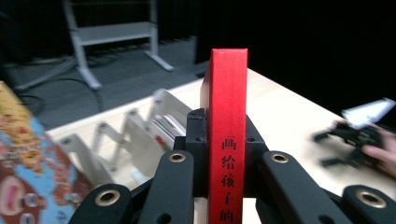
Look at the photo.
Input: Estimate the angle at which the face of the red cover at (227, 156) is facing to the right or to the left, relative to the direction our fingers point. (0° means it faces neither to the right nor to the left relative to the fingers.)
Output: 1 degree to the right
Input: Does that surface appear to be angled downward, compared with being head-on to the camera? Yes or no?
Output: yes
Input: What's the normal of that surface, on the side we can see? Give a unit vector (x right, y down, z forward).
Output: x=0.01, y=0.08, z=-1.00
